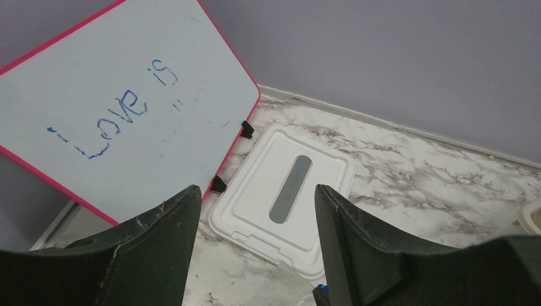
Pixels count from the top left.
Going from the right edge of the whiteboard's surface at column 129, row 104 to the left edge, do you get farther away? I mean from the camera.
No.
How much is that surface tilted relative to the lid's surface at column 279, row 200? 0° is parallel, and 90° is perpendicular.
47°.
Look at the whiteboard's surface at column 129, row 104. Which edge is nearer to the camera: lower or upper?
The lower edge.
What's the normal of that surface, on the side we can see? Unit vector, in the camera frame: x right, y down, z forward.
(0.80, -0.15, -0.59)
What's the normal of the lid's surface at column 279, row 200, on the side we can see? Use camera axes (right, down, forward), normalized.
(0.17, -0.63, -0.76)
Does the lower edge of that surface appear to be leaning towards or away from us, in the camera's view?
Towards us.
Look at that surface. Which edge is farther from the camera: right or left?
The right edge.
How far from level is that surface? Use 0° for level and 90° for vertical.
0°.
